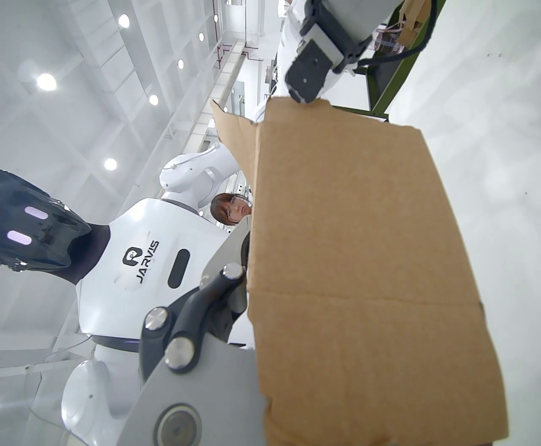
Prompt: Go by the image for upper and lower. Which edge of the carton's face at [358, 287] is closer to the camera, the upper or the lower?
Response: lower

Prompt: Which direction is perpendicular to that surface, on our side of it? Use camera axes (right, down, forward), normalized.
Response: [0.01, -0.46, -0.89]

